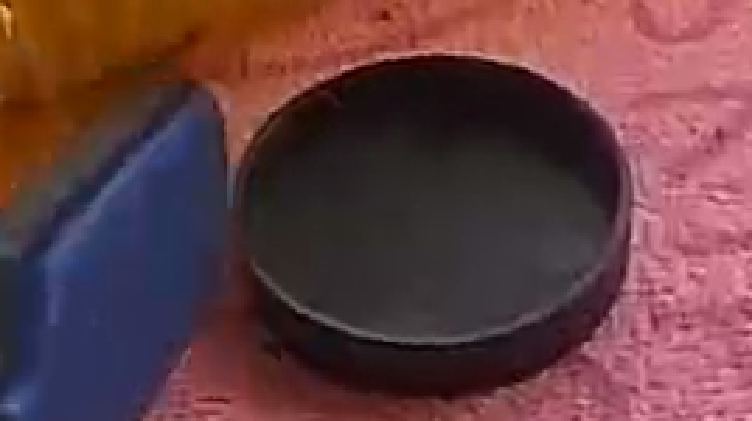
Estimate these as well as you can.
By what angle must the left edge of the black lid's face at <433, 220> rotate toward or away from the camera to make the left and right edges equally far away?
Turn it toward the camera by 5 degrees.

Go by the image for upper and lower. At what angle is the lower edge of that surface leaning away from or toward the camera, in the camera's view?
Toward by 44 degrees.

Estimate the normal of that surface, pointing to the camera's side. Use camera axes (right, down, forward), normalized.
x=-0.08, y=-0.70, z=-0.71

